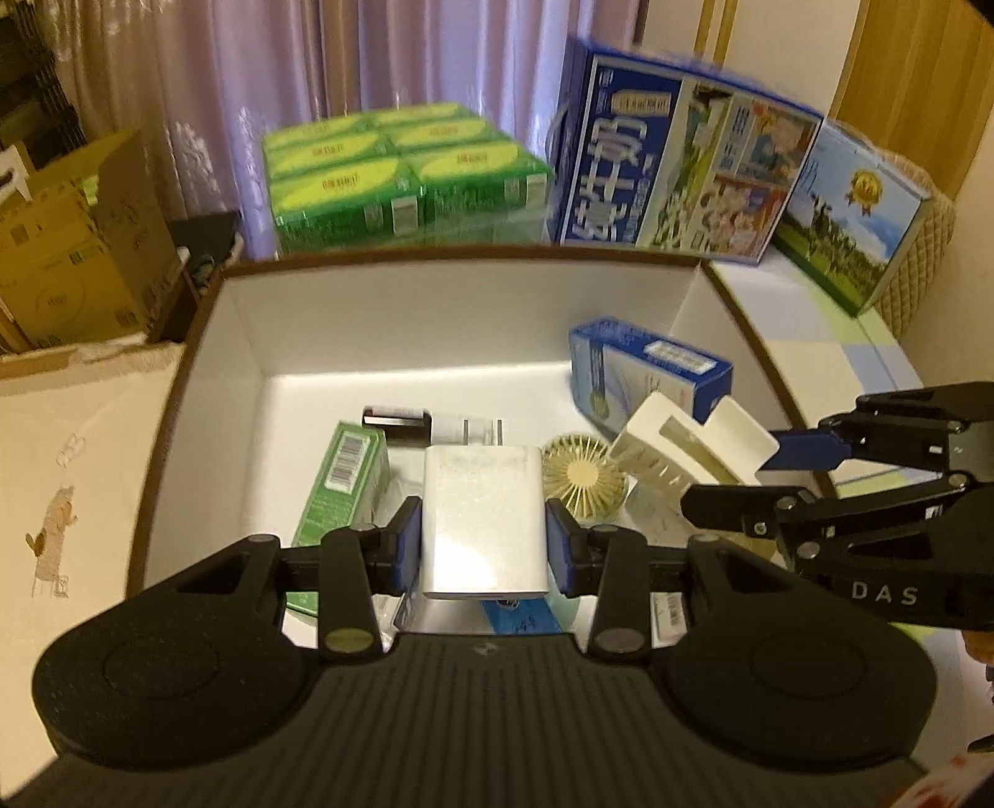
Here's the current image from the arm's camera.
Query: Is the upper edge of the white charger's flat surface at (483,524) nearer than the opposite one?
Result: no
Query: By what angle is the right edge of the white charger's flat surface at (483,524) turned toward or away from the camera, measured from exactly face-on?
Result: 0°
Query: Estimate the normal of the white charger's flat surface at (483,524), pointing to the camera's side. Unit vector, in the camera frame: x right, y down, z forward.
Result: x=0.03, y=-0.46, z=-0.89
